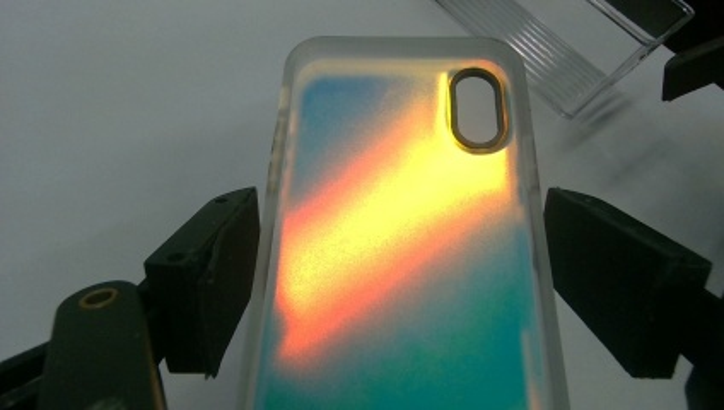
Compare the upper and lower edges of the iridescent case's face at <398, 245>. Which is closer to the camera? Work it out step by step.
Normal (right, down, forward): [-0.03, -0.26, -0.97]
Result: The lower edge
